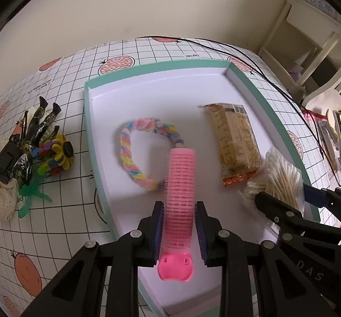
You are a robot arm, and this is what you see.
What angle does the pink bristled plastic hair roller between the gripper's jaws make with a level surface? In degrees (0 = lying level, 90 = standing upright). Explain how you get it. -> Ends: upper (183, 148); lower (174, 281)
Axis, lower to upper (right, down, forward): [0.07, -0.99, 0.10]
Up: [0.10, -0.37, -0.92]
Result: 17 degrees
